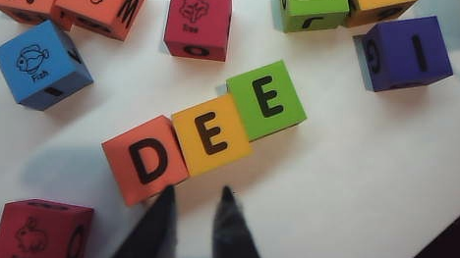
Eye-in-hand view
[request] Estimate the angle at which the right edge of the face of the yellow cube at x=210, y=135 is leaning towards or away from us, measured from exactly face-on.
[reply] 3 deg towards.
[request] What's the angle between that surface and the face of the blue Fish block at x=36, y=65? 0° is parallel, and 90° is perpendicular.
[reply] 1 deg.
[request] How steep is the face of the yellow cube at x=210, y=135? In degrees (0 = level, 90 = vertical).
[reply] 0 deg.
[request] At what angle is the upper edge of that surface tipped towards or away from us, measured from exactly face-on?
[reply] 4 deg away.
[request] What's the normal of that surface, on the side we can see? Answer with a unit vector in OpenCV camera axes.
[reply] x=0.00, y=-0.08, z=-1.00
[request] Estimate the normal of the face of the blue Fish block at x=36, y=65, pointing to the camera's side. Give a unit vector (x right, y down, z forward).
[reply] x=-0.01, y=-0.07, z=-1.00
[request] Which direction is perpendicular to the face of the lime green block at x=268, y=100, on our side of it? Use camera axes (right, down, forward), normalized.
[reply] x=0.00, y=-0.07, z=-1.00
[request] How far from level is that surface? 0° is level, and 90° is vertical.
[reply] 1 deg.
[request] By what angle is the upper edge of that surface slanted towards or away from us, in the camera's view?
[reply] 7 deg away.
